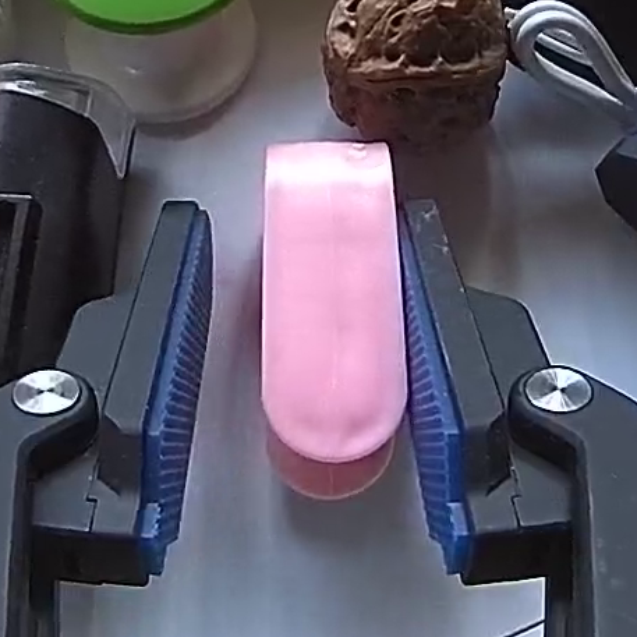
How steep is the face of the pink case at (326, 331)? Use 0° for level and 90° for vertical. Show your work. Normal (right, down, forward): x=0.05, y=-0.34, z=-0.94
Up: x=0.08, y=-0.25, z=-0.96
Result: 6°.
